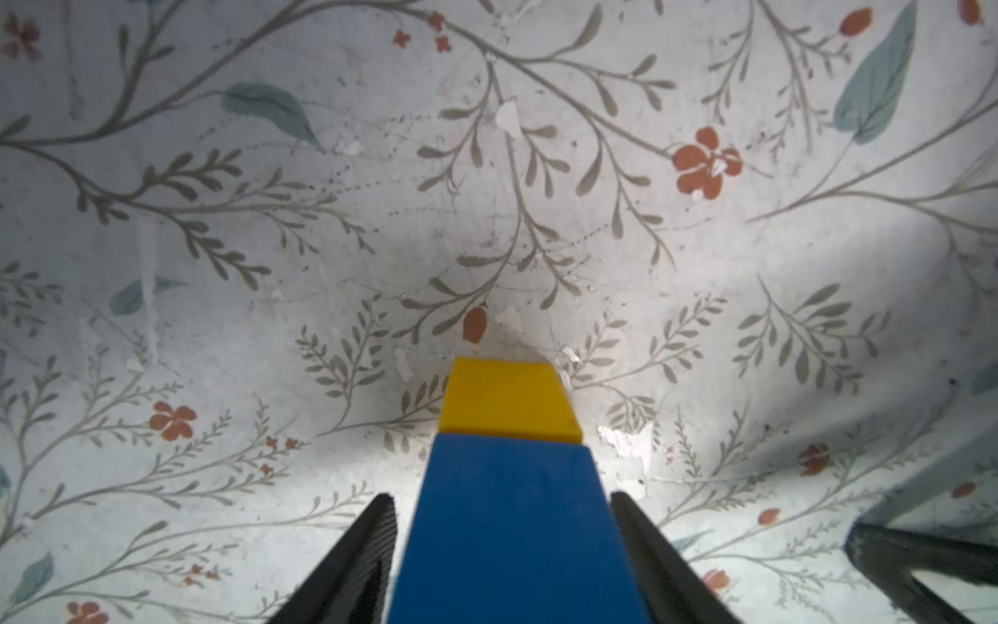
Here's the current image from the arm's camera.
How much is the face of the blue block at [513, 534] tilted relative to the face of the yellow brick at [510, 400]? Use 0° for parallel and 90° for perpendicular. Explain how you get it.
Normal (right, down, forward): (0.10, -0.94, -0.33)
Other normal: (0.08, -0.97, -0.23)
Result: 6 deg.
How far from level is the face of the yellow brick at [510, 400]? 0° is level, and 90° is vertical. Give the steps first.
Normal (right, down, forward): (0.08, -0.97, -0.23)
Up: (0.03, 0.24, -0.97)
Result: 90 deg.
